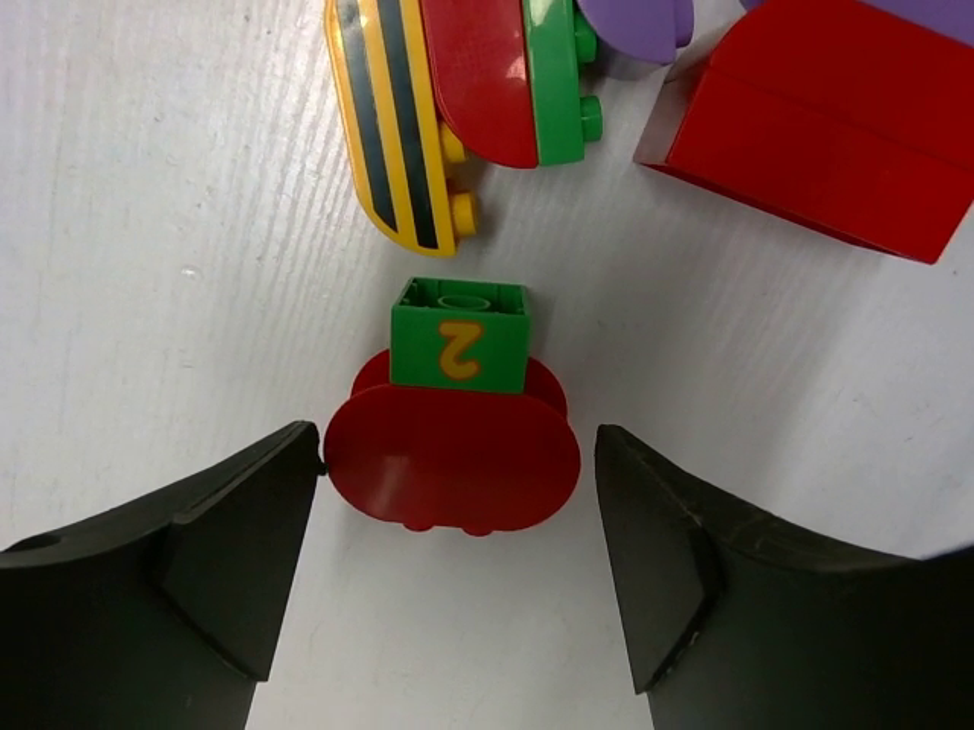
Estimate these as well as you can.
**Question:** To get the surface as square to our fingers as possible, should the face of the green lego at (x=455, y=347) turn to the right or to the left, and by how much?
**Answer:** Turn it right by 1 degree.

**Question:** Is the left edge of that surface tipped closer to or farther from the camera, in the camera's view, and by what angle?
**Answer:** Farther by 3 degrees.

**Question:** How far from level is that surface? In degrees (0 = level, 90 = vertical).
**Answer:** 0 degrees.

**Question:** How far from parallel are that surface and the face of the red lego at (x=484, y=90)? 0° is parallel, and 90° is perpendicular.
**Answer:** 1 degree.

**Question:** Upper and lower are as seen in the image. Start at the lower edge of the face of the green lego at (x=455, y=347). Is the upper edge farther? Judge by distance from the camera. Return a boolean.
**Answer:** False

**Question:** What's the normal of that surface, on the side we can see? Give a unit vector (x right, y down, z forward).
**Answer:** x=-0.01, y=0.34, z=-0.94

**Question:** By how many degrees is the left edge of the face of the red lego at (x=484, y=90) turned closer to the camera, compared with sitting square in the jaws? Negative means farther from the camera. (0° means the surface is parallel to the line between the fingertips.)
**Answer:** -1

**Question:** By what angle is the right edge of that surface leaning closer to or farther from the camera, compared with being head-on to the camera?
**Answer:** Closer by 1 degree.

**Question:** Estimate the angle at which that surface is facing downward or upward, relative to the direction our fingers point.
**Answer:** Up by 30 degrees.

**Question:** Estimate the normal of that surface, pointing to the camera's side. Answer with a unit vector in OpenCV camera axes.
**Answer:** x=-0.01, y=0.35, z=-0.94

